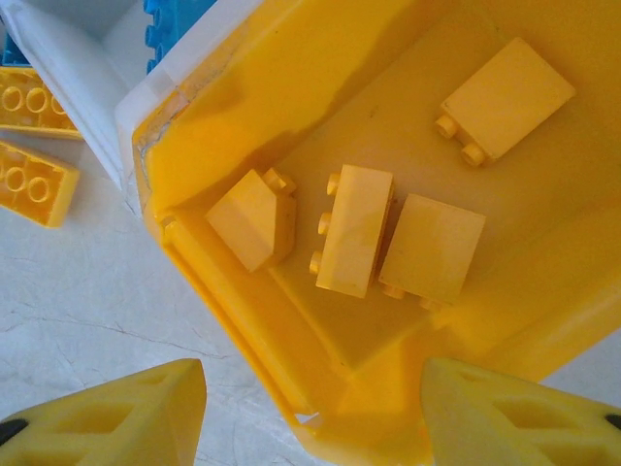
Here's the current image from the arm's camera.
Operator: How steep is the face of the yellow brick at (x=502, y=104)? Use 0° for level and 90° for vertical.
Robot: 1 deg
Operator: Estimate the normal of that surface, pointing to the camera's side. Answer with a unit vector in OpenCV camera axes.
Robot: x=-0.23, y=0.01, z=-0.97
